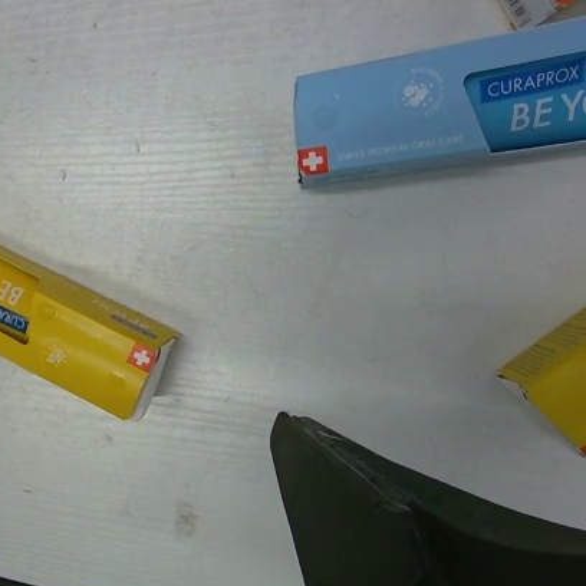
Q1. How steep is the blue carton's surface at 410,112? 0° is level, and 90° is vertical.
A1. 0°

